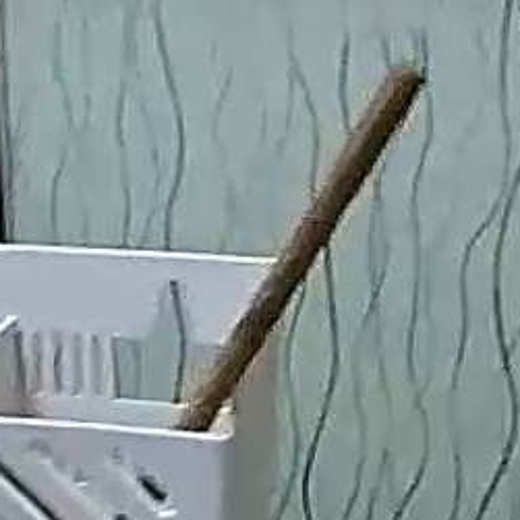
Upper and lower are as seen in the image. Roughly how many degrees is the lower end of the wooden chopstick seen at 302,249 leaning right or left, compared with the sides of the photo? 31° left
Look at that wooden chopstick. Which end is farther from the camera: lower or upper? Lower
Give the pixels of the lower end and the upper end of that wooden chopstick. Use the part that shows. 188,434 and 413,65
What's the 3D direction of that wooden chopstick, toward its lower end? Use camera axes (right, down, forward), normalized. [-0.47, 0.78, 0.42]
